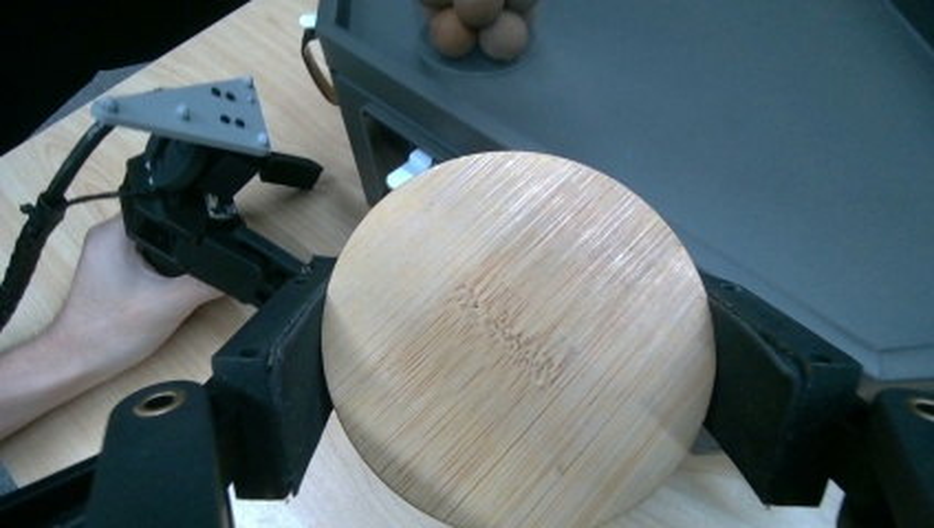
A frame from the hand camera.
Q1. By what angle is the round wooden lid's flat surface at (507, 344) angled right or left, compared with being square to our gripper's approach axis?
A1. 0 degrees

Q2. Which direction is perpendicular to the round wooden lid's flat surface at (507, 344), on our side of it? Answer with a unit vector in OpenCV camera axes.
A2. x=0.01, y=-0.20, z=-0.98

